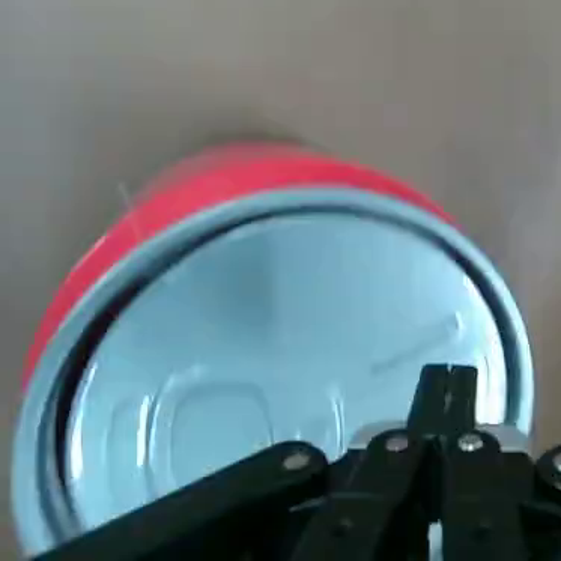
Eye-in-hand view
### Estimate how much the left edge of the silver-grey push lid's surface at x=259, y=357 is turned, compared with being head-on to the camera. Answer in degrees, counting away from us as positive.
-5

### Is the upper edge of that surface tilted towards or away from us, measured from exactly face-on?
towards

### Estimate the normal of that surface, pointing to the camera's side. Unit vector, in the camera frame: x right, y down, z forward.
[0.10, 0.25, -0.96]

